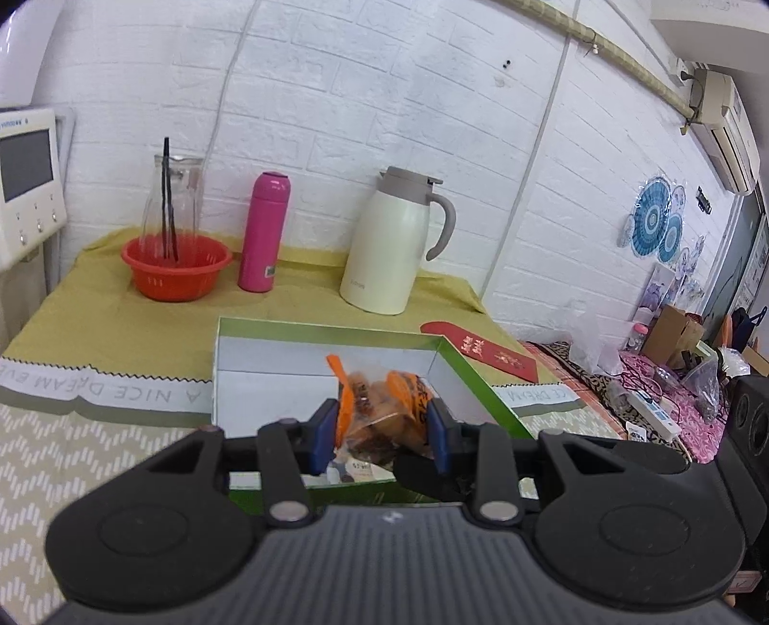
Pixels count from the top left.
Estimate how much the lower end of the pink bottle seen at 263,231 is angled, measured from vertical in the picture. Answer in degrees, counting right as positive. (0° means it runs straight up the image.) -8
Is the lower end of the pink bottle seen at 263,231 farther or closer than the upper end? farther
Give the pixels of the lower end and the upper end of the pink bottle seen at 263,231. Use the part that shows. 255,292 and 273,171
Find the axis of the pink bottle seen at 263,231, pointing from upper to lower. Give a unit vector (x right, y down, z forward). [-0.23, 0.91, 0.36]
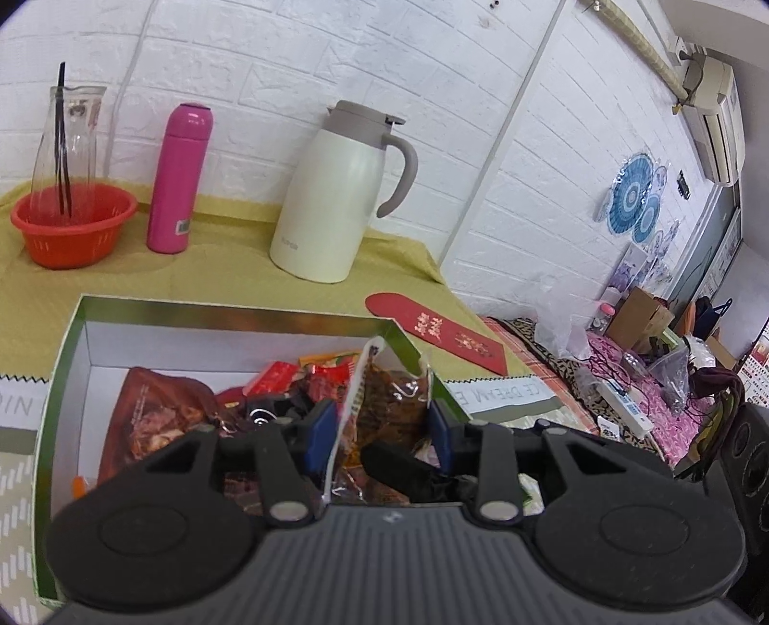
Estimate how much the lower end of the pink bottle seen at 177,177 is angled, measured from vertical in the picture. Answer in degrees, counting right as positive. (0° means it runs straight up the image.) -10
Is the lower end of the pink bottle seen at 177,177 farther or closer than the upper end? farther
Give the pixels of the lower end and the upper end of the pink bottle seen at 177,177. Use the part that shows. 167,253 and 194,103
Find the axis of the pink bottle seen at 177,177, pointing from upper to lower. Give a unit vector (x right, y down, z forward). [-0.32, 0.85, 0.41]
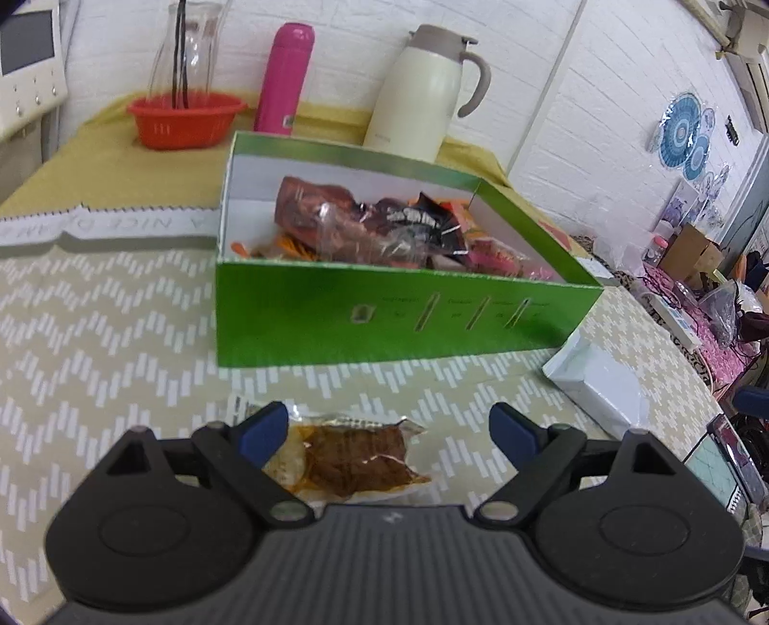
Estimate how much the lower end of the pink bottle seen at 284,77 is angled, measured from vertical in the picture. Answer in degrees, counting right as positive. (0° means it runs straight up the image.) -17
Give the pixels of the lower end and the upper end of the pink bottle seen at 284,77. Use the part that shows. 269,134 and 302,23
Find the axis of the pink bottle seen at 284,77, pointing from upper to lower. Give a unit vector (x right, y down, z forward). [-0.31, 0.78, 0.55]
